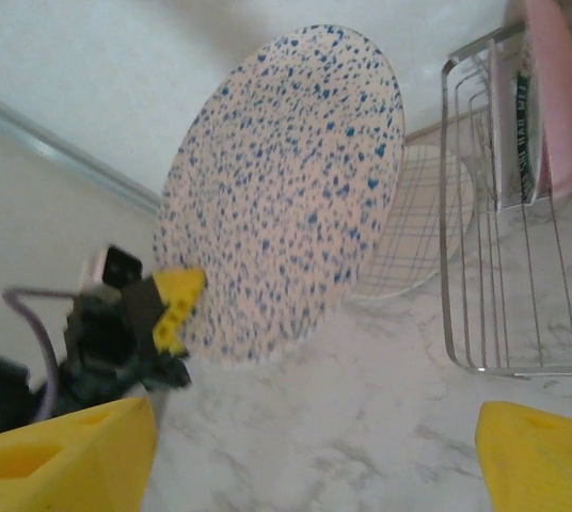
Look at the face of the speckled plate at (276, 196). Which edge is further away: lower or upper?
the upper edge
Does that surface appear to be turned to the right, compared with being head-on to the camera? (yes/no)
no
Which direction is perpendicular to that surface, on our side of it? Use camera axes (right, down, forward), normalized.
x=-0.70, y=-0.23, z=-0.67
